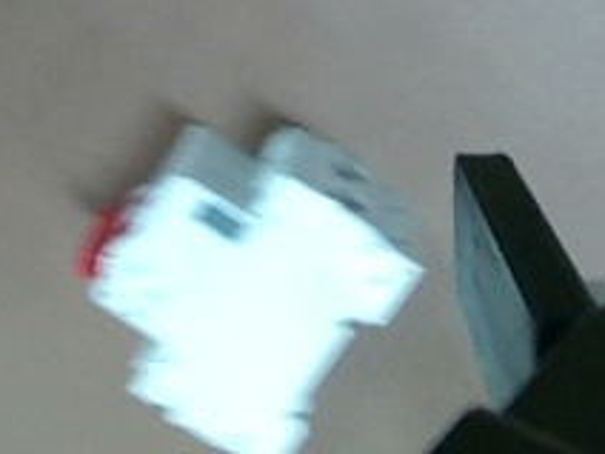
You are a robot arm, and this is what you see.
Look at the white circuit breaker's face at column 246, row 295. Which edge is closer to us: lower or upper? The upper edge
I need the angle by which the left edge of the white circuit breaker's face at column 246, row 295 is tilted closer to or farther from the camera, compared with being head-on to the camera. Farther from the camera by 7 deg
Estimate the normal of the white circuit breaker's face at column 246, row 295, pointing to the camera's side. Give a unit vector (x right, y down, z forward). x=-0.06, y=0.45, z=-0.89
